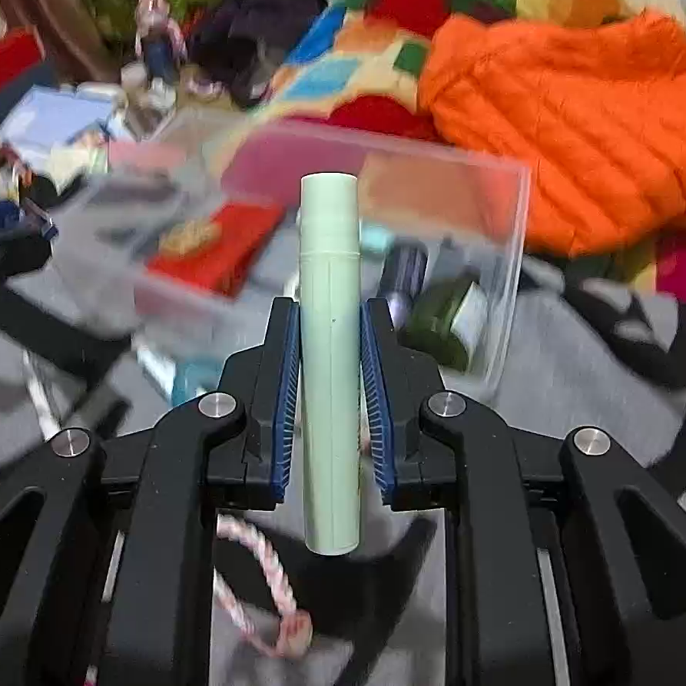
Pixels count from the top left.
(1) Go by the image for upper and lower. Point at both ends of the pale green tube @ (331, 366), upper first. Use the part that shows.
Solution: (328, 173) and (333, 555)
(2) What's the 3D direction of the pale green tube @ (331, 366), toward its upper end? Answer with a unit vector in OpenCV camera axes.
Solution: (-0.02, -1.00, -0.01)
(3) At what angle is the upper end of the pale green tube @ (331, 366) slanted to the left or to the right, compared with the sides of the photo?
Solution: Left by 1°.
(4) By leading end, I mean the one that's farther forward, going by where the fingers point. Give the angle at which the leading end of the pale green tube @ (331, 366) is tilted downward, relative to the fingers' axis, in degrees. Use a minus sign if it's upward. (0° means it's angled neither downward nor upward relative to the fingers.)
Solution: -58
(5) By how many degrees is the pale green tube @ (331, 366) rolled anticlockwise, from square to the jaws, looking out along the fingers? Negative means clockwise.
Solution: 1
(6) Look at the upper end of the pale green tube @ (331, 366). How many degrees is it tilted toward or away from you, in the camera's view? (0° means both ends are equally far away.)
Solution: Toward by 4°.
